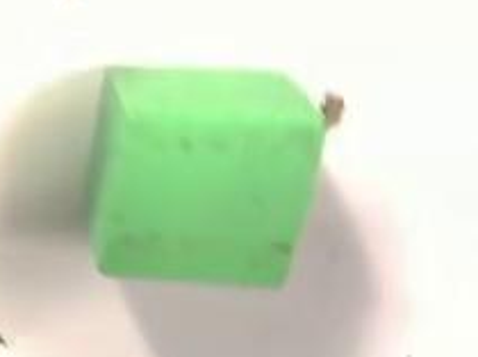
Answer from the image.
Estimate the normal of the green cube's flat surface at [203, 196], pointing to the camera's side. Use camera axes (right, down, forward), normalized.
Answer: (0.21, 0.37, -0.91)
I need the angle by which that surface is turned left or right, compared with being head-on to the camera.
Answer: Right by 11 degrees
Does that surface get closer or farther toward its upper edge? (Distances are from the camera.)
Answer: Closer
